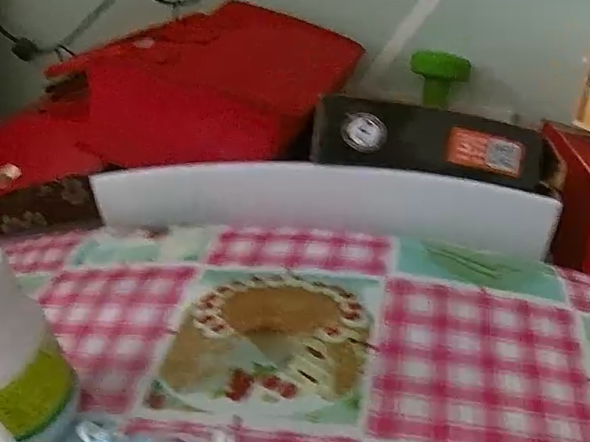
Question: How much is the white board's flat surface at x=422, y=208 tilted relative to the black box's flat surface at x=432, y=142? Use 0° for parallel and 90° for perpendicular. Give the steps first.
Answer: Normal (right, down, forward): [-0.22, 0.28, -0.94]
Other normal: [-0.10, 0.14, -0.99]
Result: 11°

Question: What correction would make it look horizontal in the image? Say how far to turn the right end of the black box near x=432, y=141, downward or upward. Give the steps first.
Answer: Ends: right x=551, y=169; left x=310, y=128
Result: Turn it upward by 10°

